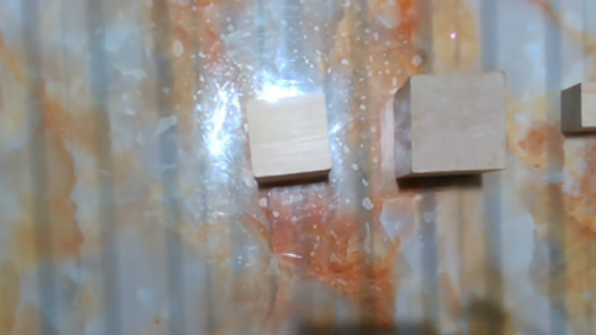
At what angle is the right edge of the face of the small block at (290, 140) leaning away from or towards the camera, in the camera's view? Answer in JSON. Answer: {"direction": "towards", "degrees": 1}
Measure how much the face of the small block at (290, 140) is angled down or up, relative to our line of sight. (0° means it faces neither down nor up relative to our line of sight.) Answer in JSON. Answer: {"direction": "up", "degrees": 7}
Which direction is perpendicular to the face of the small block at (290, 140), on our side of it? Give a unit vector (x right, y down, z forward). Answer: x=-0.01, y=-0.08, z=-1.00
